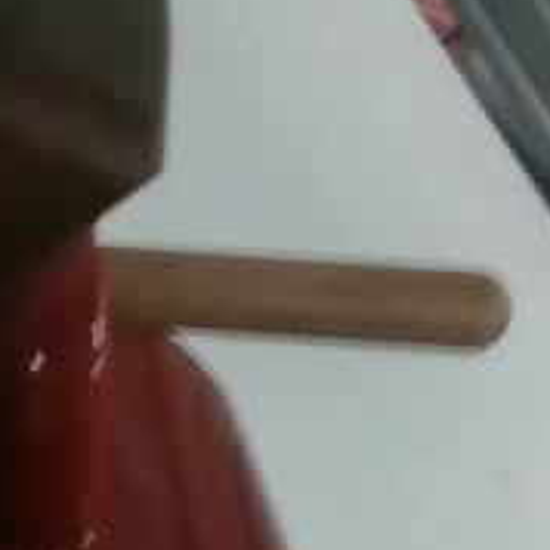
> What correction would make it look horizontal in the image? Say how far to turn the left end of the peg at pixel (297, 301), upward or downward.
Turn it 5° downward
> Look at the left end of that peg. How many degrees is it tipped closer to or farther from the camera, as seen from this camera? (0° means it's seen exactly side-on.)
7° closer to the camera
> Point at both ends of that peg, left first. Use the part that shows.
(97, 284) and (511, 318)
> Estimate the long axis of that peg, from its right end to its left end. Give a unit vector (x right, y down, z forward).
x=-0.99, y=-0.10, z=-0.11
